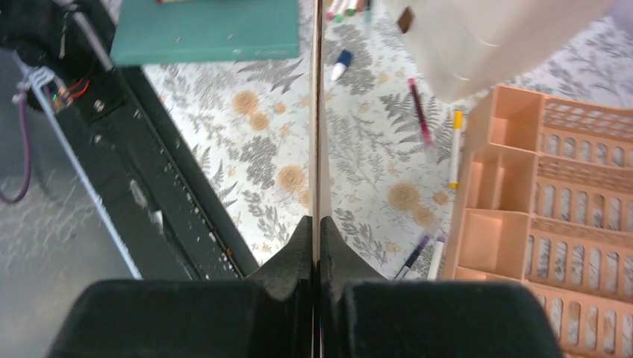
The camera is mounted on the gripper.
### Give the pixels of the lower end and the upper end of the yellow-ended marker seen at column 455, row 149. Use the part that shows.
column 452, row 188 and column 458, row 110

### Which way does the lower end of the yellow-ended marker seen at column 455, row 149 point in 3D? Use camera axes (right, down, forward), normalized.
[-0.15, 0.97, -0.18]

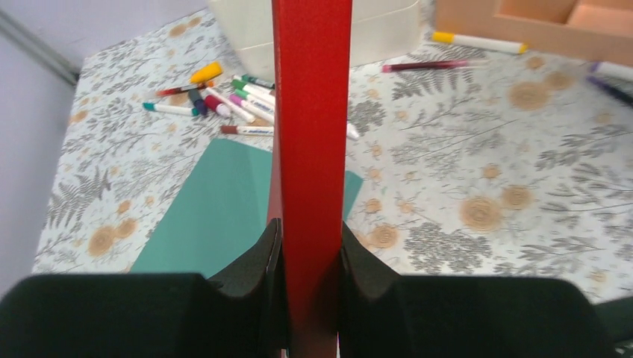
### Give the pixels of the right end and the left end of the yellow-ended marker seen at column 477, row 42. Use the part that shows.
column 526, row 49 and column 432, row 35

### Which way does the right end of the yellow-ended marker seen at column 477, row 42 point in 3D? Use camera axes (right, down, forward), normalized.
[0.84, 0.33, -0.43]

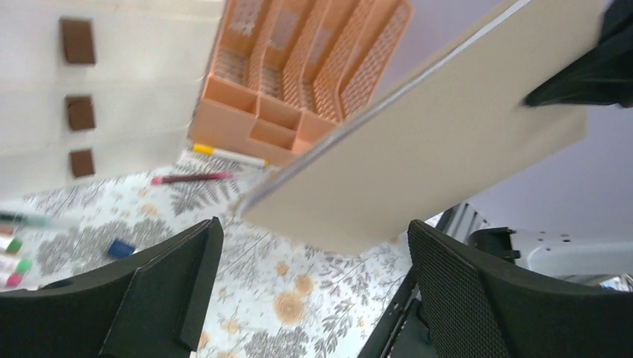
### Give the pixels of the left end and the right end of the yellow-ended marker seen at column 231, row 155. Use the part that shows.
column 192, row 146 and column 268, row 164

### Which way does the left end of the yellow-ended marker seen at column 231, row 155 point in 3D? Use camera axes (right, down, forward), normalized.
[-0.88, -0.20, -0.44]

